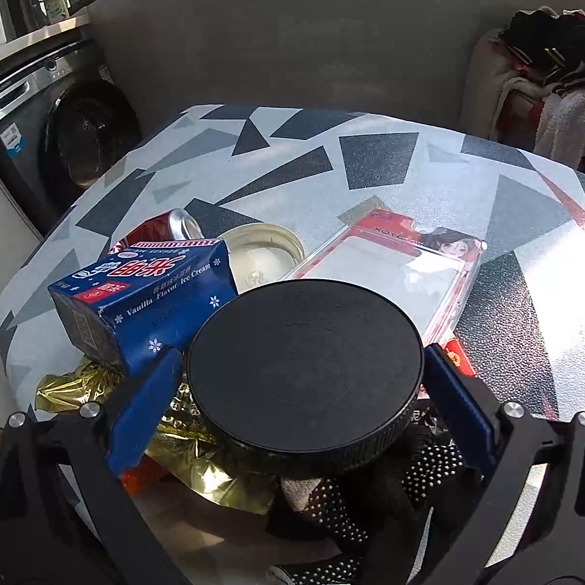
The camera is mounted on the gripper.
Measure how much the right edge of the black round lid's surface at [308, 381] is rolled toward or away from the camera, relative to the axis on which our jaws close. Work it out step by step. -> Normal (right, down, forward): [-0.09, -0.77, -0.63]
Line between the fingertips: [1.00, 0.00, -0.03]
Result: 4° toward
